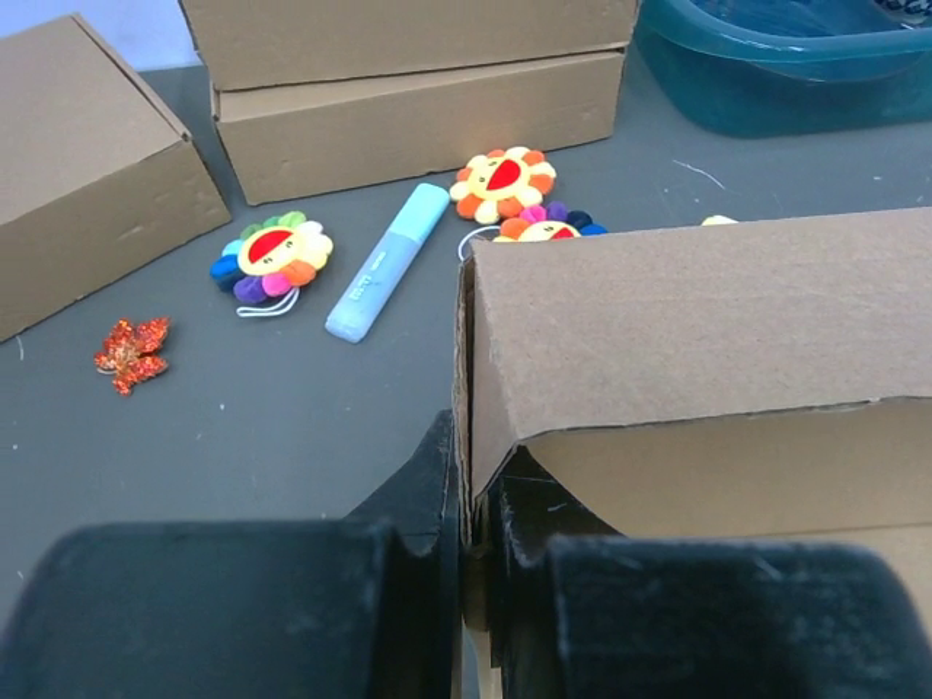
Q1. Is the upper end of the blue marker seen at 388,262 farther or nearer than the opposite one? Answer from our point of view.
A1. Farther.

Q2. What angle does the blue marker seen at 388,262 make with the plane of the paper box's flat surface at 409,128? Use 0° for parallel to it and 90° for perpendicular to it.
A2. 50°.

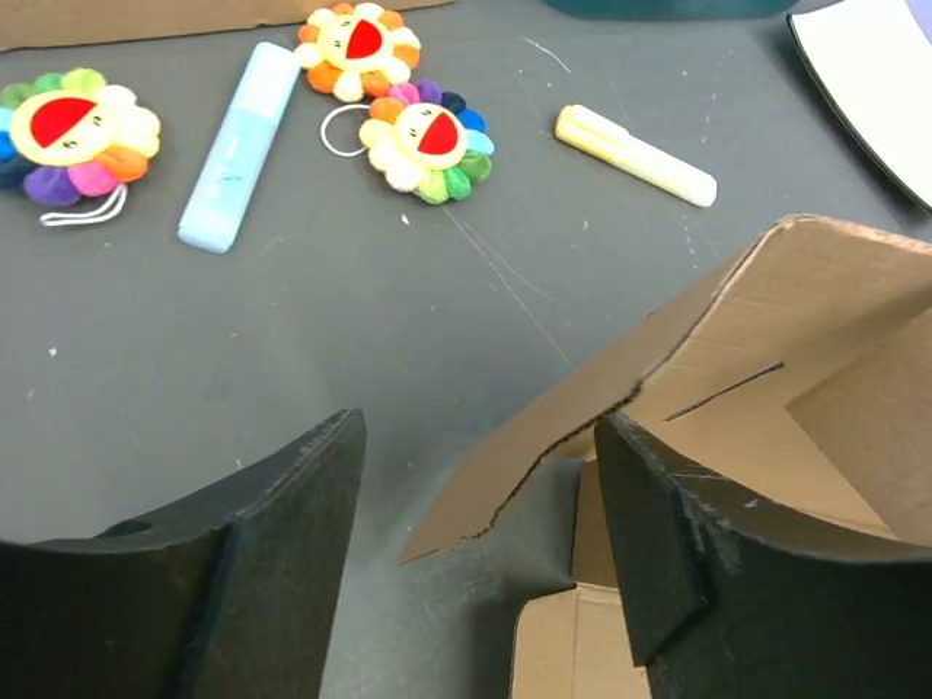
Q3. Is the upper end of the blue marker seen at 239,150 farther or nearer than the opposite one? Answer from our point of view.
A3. Farther.

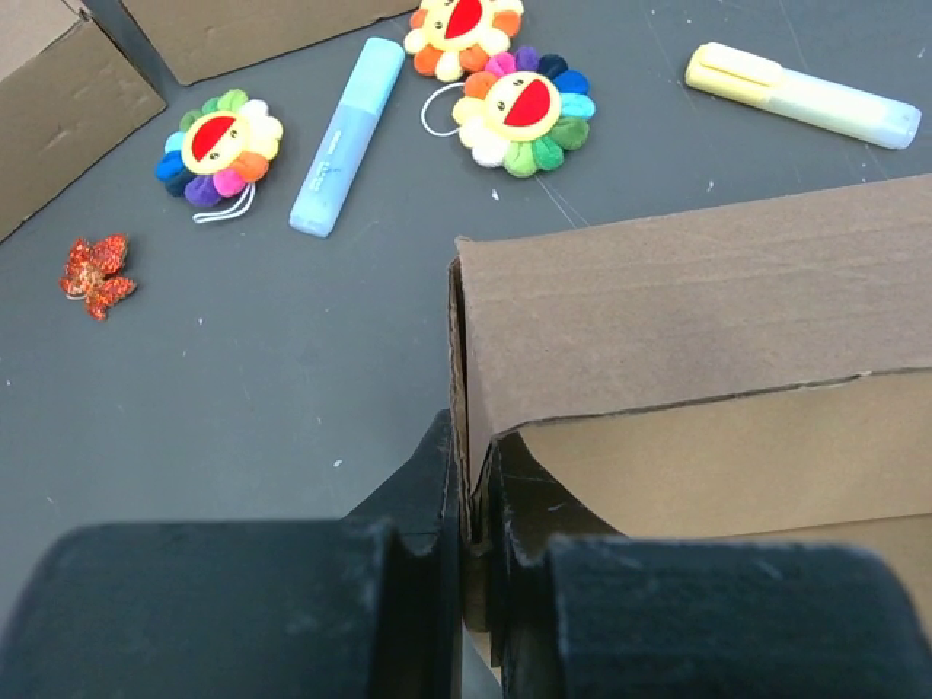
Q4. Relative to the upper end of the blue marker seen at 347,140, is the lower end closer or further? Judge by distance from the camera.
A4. Closer.

